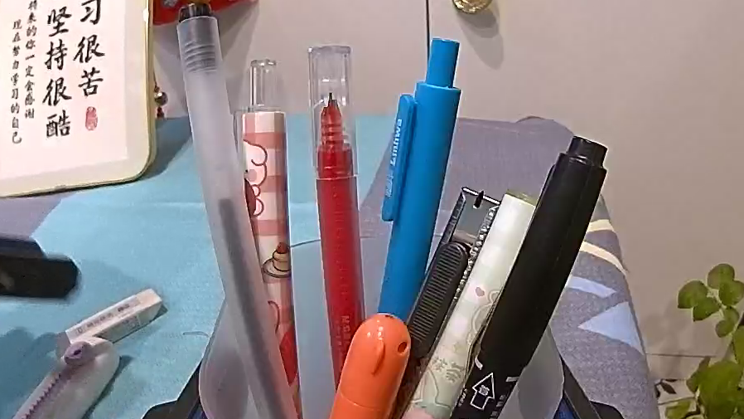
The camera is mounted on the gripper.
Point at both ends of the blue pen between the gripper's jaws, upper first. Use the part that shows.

[438, 38] and [397, 318]

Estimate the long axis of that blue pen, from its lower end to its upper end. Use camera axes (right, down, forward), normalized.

[0.12, -0.95, -0.28]

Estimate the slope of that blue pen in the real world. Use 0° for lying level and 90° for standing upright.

73 degrees

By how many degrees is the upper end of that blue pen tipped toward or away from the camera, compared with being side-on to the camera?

Toward the camera by 13 degrees

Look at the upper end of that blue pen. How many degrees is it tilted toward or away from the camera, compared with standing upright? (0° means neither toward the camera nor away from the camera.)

Away from the camera by 14 degrees

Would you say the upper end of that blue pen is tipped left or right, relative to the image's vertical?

Right

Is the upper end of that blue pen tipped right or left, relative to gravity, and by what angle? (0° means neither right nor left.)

Right by 10 degrees

